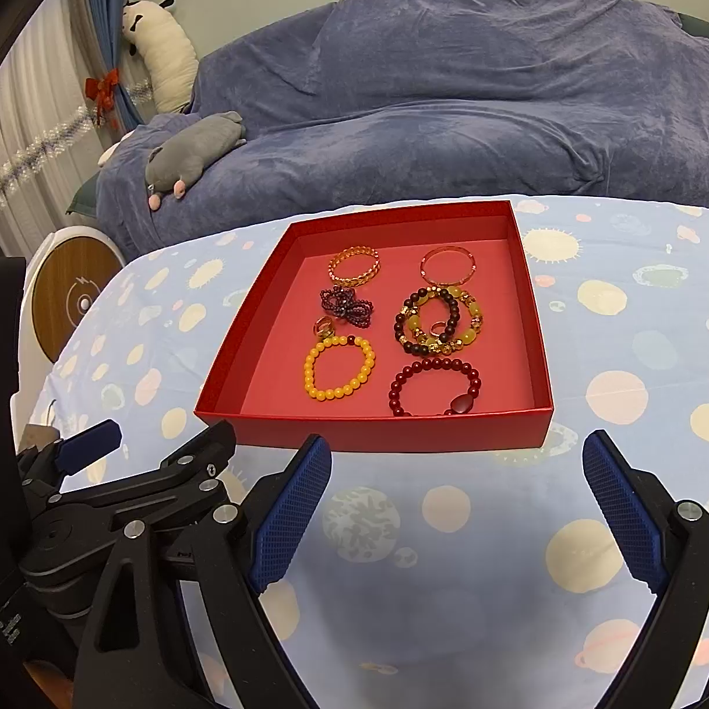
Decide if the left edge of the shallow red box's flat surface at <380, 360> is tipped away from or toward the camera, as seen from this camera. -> Away
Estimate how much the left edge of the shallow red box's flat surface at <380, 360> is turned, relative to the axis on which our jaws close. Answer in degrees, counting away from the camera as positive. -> 5
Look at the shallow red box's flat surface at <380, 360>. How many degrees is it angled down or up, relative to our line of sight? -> 39° up
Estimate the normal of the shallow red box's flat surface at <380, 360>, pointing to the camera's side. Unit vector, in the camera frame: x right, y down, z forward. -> (-0.29, -0.62, -0.73)
